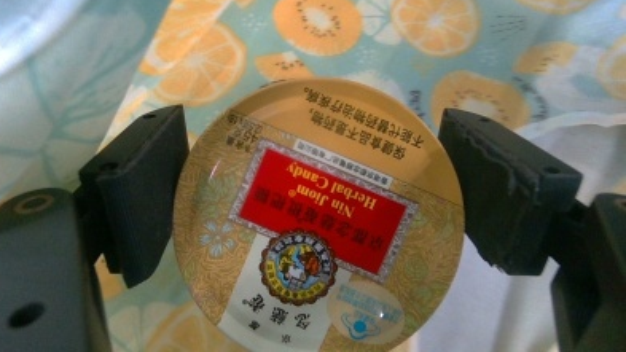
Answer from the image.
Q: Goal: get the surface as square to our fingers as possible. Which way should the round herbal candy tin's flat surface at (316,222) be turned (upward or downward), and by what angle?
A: Turn it 19° down
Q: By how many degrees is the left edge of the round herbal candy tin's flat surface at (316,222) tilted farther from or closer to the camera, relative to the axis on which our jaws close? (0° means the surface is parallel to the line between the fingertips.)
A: 1° farther
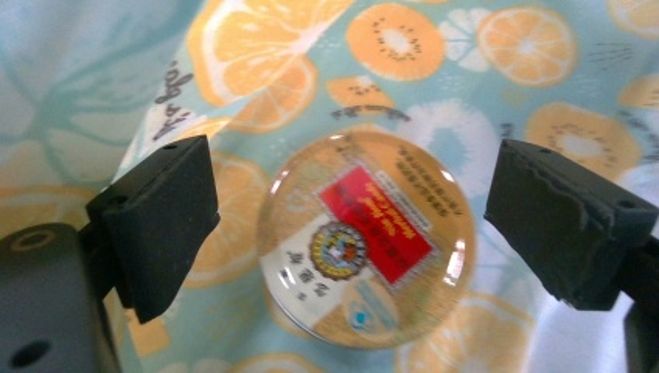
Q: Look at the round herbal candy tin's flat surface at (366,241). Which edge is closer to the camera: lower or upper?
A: Lower
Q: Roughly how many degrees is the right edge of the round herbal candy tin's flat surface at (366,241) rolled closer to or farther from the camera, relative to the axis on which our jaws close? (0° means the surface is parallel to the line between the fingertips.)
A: 2° farther
